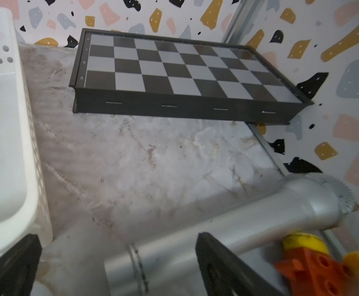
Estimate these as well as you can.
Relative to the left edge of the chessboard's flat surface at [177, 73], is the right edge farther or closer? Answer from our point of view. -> Farther
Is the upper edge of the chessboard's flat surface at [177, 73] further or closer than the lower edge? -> Further
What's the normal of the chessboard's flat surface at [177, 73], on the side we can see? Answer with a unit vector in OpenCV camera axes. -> (0.37, -0.61, -0.70)
